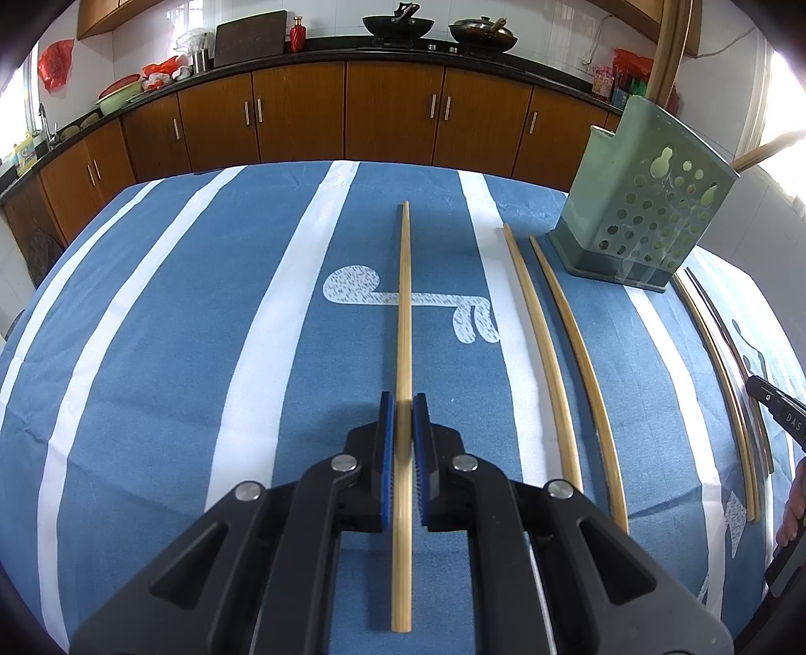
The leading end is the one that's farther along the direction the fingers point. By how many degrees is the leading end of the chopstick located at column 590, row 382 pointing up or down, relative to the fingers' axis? up by 36 degrees
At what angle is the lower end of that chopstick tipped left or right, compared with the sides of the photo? right by 17 degrees
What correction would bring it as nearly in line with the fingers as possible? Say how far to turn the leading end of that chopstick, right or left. turn it left by 2 degrees
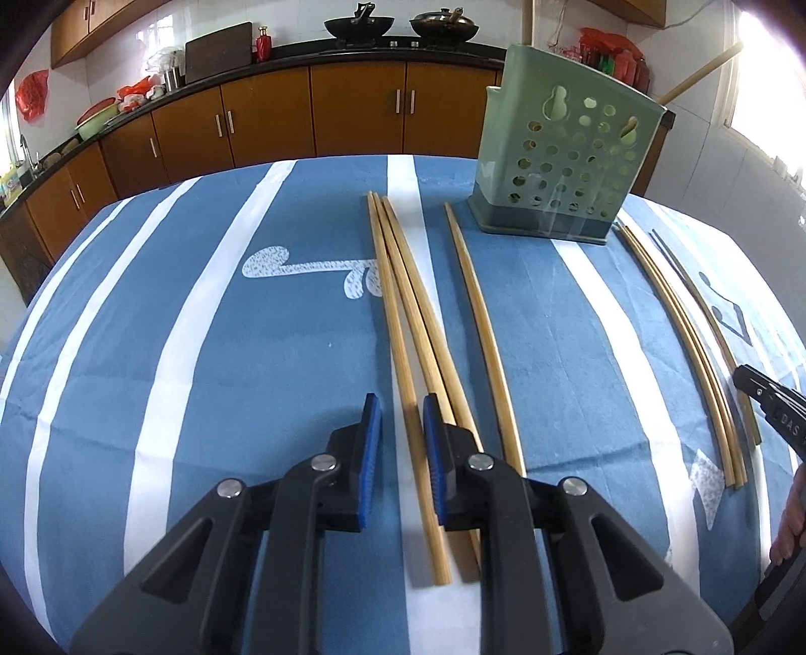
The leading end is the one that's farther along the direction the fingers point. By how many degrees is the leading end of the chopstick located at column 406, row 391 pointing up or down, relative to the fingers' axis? up by 38 degrees
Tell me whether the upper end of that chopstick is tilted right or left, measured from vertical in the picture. left
